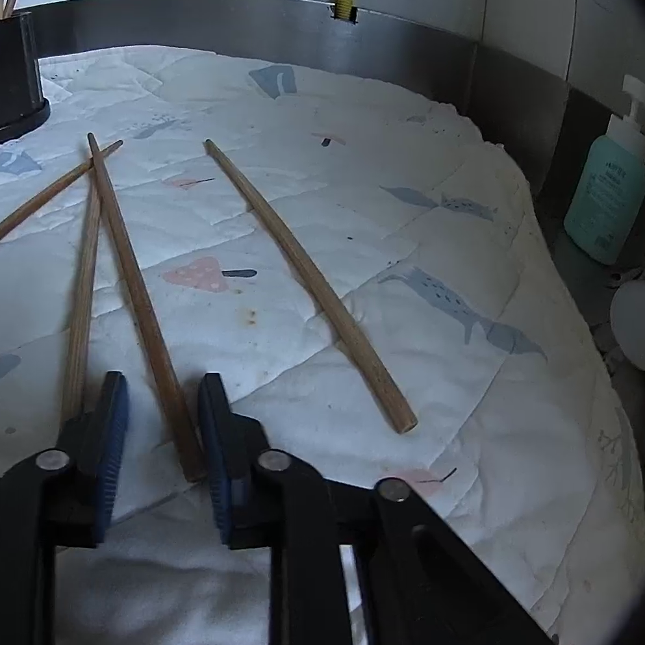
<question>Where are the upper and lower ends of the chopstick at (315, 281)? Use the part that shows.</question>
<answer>(207, 139) and (408, 431)</answer>
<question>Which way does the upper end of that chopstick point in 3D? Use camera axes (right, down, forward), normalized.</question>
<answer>(-0.45, -0.71, 0.55)</answer>
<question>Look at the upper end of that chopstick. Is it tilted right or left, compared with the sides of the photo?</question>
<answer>Left</answer>
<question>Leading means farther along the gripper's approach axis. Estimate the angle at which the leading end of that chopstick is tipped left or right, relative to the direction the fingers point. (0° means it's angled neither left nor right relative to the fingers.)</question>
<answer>Left by 12 deg</answer>
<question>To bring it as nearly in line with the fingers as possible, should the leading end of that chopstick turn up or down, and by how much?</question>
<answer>Turn it down by 25 deg</answer>
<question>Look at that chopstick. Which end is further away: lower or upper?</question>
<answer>The upper end</answer>
